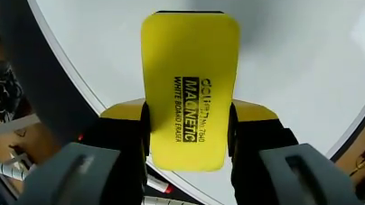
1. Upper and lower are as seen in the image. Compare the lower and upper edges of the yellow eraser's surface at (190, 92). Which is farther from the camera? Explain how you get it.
Normal (right, down, forward): (-0.06, 0.46, -0.88)
Result: lower
